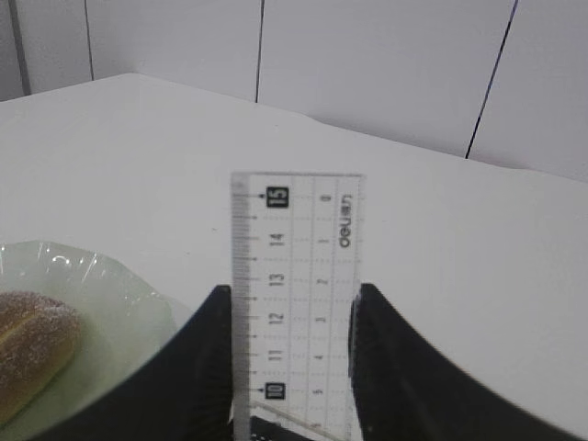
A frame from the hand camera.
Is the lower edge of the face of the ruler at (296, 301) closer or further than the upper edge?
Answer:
further
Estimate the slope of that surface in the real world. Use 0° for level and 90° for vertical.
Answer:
72 degrees
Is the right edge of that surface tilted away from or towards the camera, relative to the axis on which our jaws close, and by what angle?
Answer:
1 degree towards
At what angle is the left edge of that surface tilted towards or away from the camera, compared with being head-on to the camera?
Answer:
1 degree towards
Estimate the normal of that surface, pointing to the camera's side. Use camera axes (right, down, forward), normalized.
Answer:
[0.01, 0.22, -0.98]
